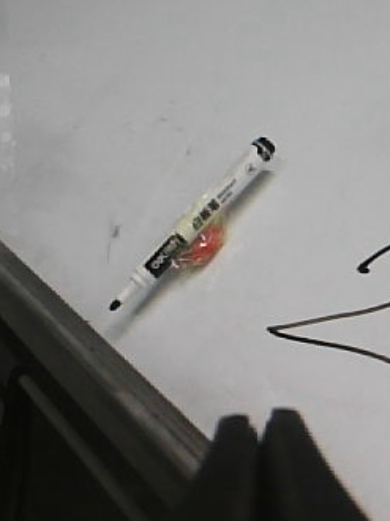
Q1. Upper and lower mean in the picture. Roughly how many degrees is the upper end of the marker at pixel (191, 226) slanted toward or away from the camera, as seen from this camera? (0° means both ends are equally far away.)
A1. 7° away

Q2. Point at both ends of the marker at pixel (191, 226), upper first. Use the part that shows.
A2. (270, 142) and (111, 310)

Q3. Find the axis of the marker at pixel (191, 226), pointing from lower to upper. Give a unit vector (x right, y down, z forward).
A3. [0.68, -0.73, 0.10]

